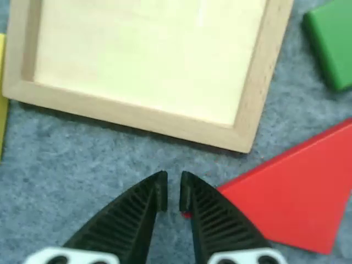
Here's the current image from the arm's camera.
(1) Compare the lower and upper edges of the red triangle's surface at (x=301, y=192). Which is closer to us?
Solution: Upper
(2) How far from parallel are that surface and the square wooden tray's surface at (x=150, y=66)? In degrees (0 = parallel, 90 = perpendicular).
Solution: 2 degrees
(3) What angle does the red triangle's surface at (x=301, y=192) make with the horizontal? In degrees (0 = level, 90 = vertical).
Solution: 3 degrees
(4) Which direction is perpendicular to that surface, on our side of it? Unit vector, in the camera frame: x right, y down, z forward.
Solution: [-0.11, 0.15, -0.98]
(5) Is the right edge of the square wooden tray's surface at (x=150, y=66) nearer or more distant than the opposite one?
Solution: Nearer
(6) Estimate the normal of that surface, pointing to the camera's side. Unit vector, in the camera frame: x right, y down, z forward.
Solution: [-0.15, 0.13, -0.98]
